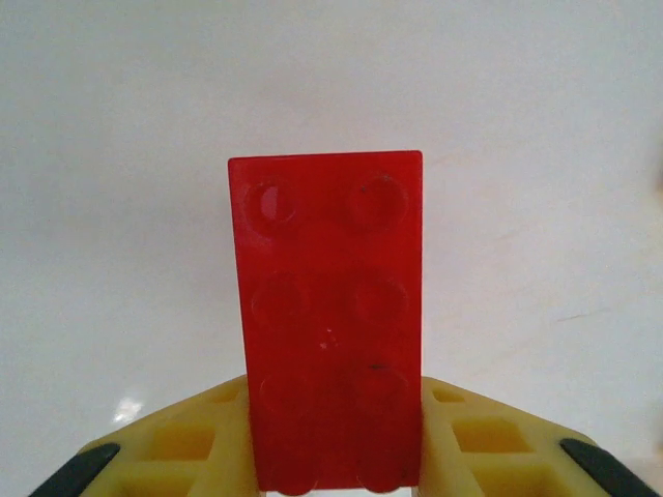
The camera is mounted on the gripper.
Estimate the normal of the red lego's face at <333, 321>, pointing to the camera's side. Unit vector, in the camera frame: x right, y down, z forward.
(0.03, 0.15, -0.99)
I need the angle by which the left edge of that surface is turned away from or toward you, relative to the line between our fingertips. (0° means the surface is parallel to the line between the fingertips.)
Toward by 2 degrees.
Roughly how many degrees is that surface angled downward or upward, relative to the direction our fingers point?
Up by 17 degrees.
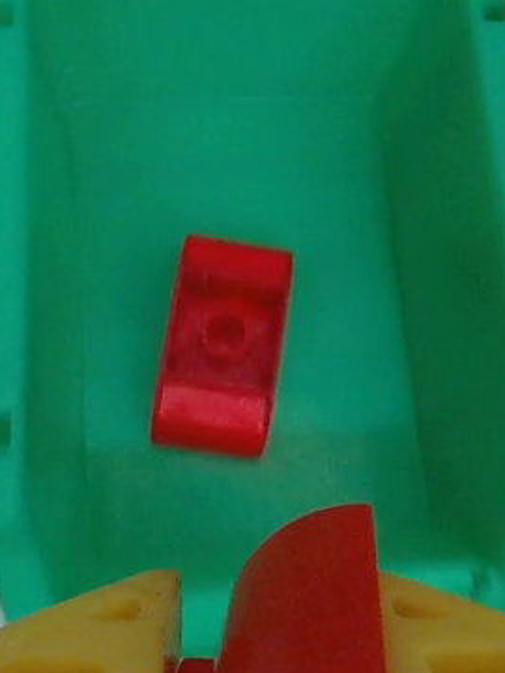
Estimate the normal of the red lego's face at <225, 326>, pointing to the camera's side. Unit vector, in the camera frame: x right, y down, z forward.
(0.16, -0.29, -0.94)
